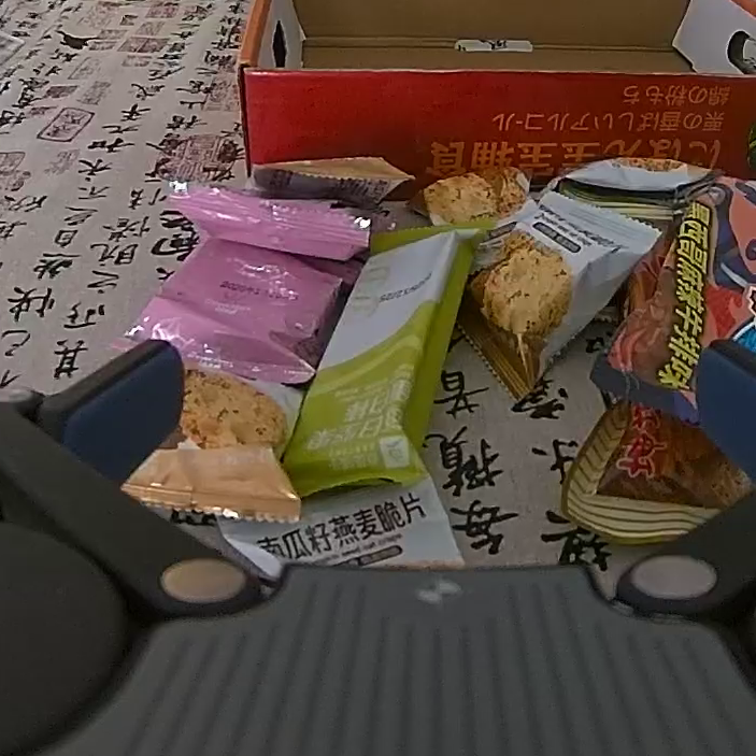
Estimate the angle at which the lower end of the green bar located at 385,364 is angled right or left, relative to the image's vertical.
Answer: Left by 20°.
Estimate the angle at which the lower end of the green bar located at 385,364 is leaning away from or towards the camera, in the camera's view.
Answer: Towards by 47°.
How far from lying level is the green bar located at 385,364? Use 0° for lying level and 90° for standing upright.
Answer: 1°.
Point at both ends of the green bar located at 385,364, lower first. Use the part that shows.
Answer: 332,509 and 438,218
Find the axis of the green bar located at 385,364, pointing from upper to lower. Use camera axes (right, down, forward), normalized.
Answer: x=-0.25, y=0.68, z=-0.69
